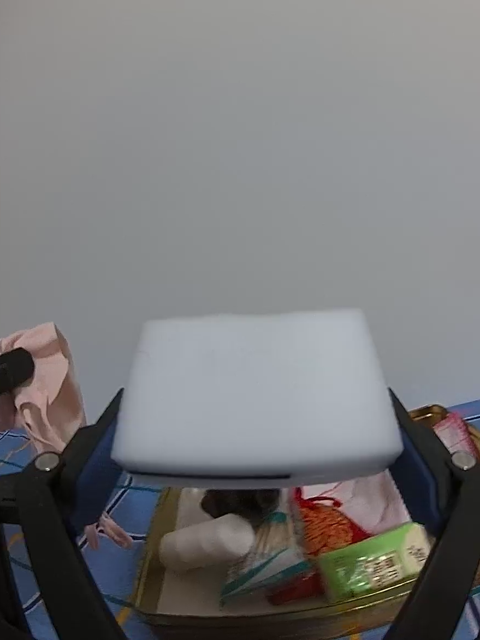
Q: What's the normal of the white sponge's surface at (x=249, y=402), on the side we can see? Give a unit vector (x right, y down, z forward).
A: (-0.06, -0.69, -0.72)
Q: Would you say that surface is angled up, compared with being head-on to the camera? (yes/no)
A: yes
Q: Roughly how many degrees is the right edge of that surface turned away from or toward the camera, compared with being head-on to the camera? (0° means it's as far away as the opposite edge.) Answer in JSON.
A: {"direction": "toward", "degrees": 3}
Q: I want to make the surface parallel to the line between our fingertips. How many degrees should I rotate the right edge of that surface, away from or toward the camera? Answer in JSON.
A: {"turn": "away", "degrees": 2}
